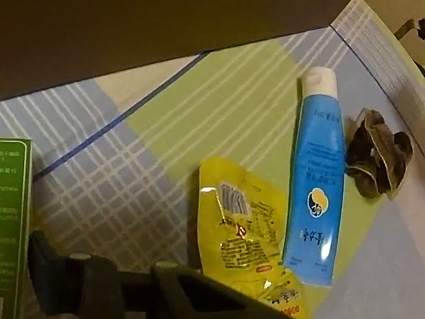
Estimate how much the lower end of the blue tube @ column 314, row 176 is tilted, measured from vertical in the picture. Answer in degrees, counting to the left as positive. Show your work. Ends: lower column 297, row 284; upper column 316, row 66
Result: 5
